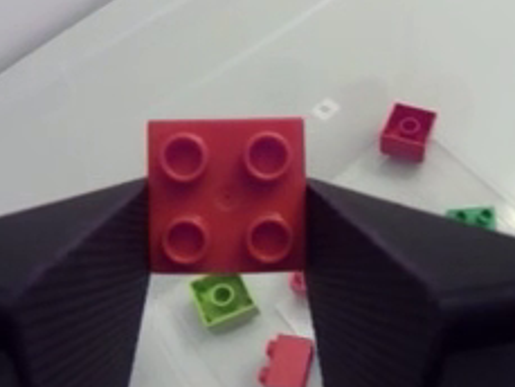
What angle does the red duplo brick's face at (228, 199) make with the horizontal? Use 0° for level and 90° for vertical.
34 degrees
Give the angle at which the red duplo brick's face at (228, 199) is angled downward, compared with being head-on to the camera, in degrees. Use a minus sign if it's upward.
5
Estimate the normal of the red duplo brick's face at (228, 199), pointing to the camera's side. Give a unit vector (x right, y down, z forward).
[0.03, 0.07, -1.00]
